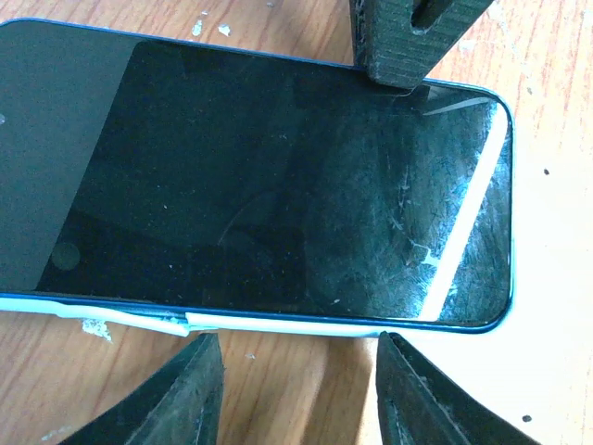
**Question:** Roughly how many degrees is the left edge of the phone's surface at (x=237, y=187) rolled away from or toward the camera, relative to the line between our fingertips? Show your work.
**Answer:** Normal (right, down, forward): (0.12, -0.19, -0.97)
Line between the fingertips: (1.00, -0.01, -0.01)
Result: 8° toward the camera

